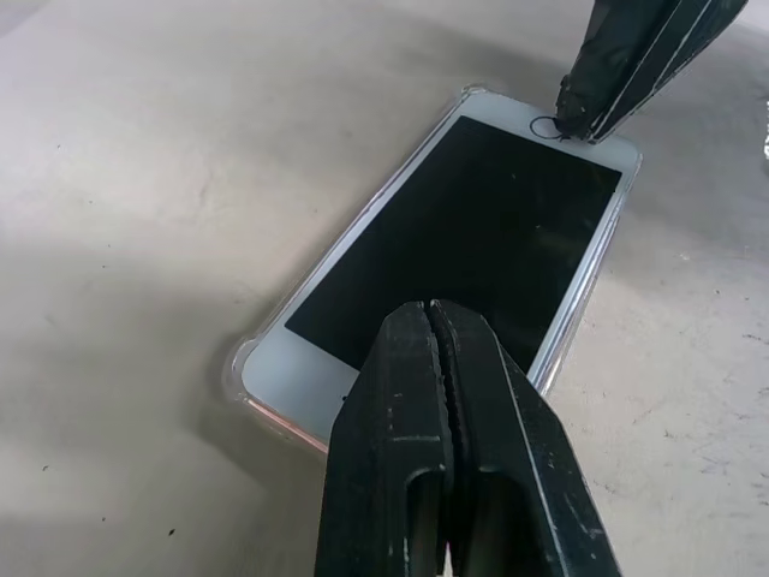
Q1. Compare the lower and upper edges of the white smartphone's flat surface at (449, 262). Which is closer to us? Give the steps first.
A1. Normal (right, down, forward): (0.04, -0.53, -0.84)
Result: the lower edge

